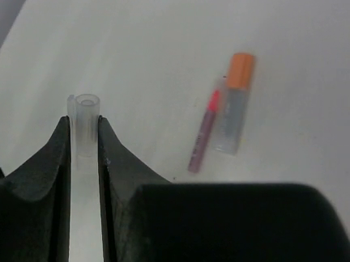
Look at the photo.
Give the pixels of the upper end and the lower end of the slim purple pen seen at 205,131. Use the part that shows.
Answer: 217,90 and 192,172
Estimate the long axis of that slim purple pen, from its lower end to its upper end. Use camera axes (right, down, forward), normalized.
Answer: [0.31, -0.95, 0.10]
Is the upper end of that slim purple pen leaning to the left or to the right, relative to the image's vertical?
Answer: To the right
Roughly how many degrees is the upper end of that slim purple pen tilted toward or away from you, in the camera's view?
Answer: 7 deg away from me
